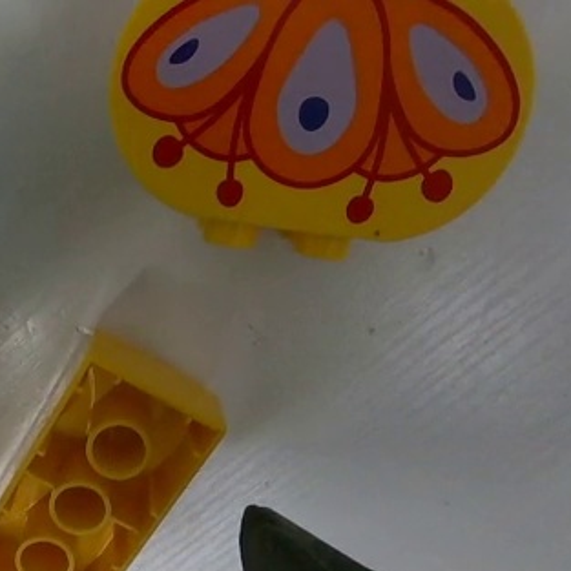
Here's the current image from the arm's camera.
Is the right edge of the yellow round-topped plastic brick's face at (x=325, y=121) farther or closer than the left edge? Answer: farther
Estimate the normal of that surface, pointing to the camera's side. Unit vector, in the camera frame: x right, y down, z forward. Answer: x=0.18, y=0.22, z=-0.96
